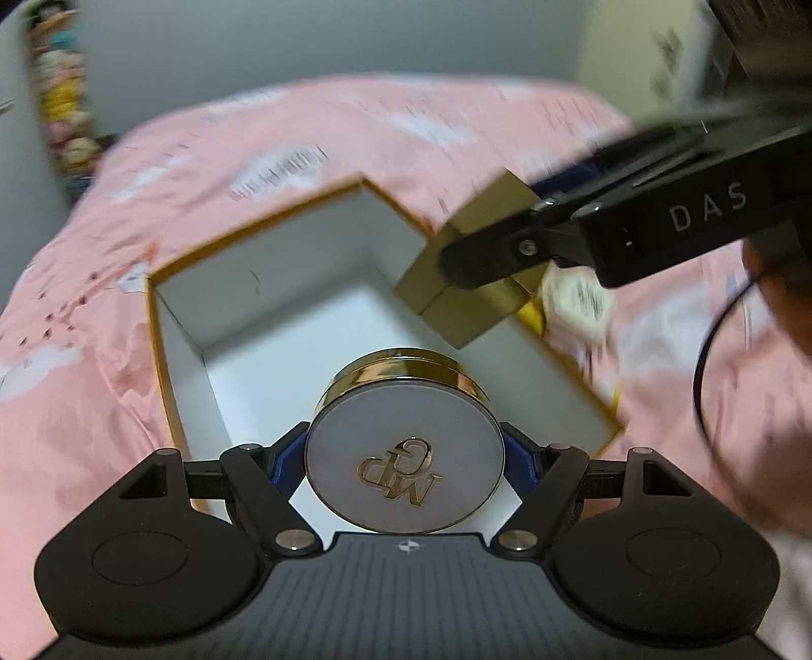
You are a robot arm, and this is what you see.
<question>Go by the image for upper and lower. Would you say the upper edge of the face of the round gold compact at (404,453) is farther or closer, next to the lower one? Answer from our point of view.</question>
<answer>Closer.</answer>
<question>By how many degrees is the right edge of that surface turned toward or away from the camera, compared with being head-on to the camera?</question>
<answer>Toward by 1°.</answer>
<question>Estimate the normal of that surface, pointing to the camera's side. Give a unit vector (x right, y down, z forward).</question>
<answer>[0.00, 0.19, -0.98]</answer>
